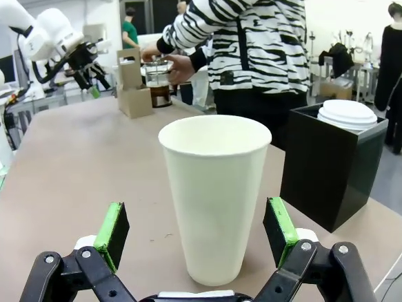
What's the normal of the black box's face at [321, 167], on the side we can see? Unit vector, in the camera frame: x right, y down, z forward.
(-0.87, 0.24, -0.43)
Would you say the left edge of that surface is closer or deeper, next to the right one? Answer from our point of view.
deeper
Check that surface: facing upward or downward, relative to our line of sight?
downward
